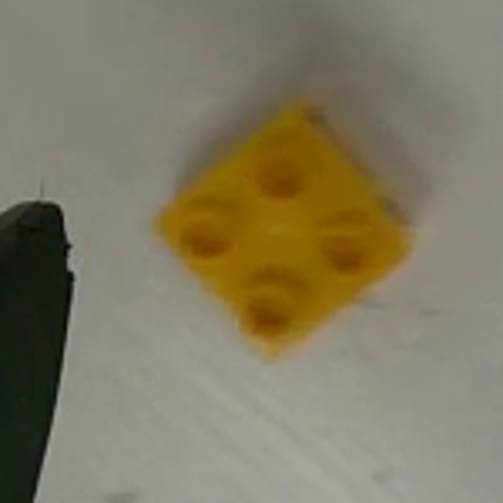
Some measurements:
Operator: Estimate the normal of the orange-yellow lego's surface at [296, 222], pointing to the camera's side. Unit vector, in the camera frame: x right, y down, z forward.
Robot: [-0.13, 0.22, -0.97]
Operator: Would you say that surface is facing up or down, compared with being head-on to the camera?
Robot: Down
